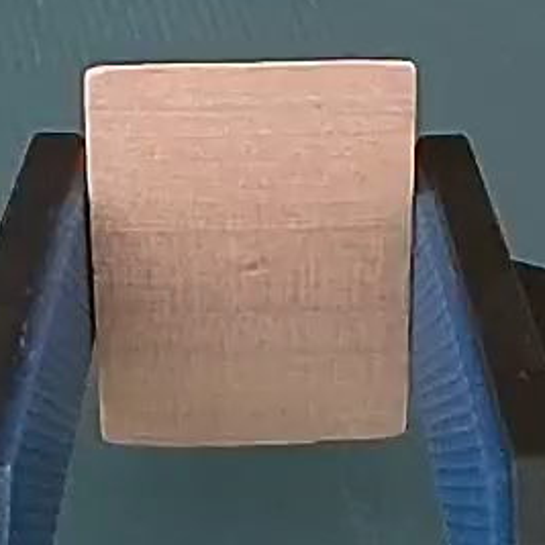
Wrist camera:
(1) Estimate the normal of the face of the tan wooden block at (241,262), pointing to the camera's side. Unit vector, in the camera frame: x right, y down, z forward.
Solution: x=0.00, y=0.39, z=-0.92
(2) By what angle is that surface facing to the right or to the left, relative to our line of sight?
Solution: Left by 1°
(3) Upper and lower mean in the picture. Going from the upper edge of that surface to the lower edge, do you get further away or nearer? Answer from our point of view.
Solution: Further away
